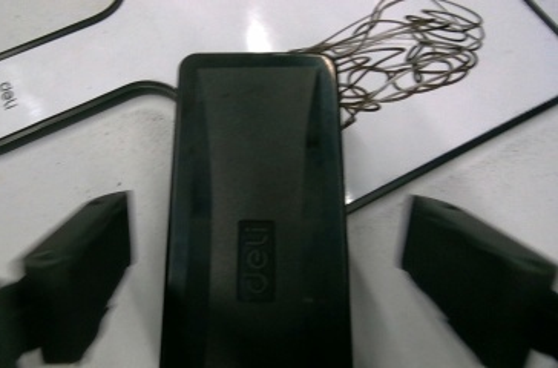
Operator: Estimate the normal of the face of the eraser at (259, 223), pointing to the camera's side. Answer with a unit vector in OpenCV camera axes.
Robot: (0.10, -0.25, -0.96)
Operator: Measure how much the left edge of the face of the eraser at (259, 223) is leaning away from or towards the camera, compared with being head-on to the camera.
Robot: 3° towards the camera
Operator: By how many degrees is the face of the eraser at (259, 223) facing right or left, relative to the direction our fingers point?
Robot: 3° left
